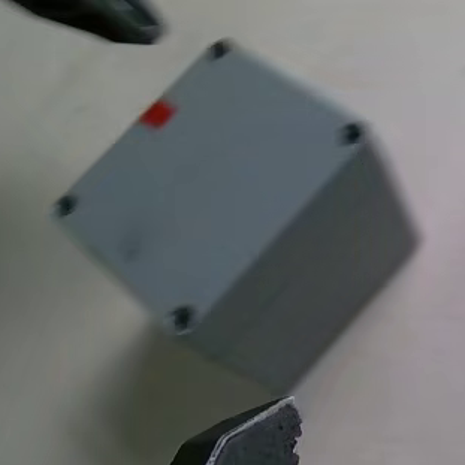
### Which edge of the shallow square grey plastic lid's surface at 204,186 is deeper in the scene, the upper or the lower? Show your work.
Normal (right, down, forward): [-0.49, -0.48, -0.73]
Result: The upper edge

